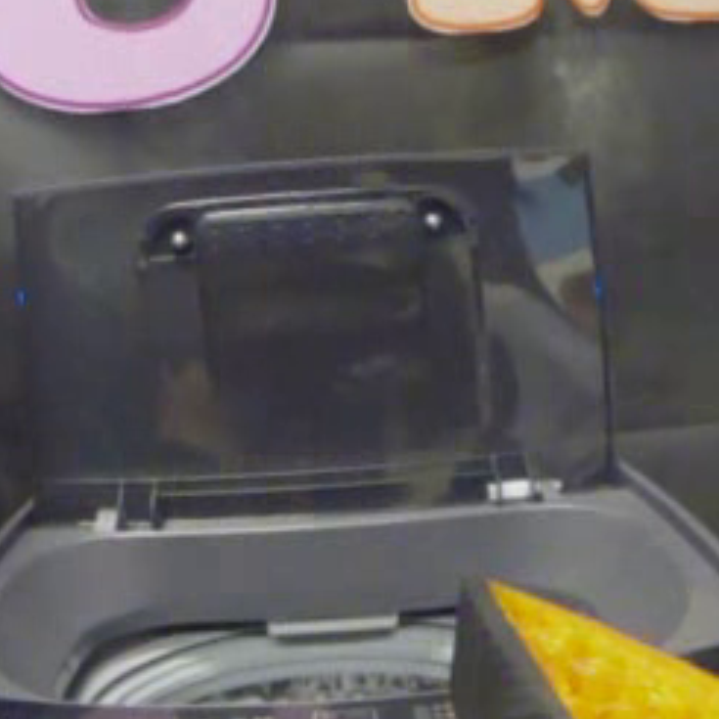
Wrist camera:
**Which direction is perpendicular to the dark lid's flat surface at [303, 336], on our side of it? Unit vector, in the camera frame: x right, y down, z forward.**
[0.05, 0.12, -0.99]

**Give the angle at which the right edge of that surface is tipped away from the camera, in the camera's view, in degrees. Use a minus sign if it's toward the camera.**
0

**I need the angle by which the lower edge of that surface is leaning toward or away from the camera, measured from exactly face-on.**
Away by 5°

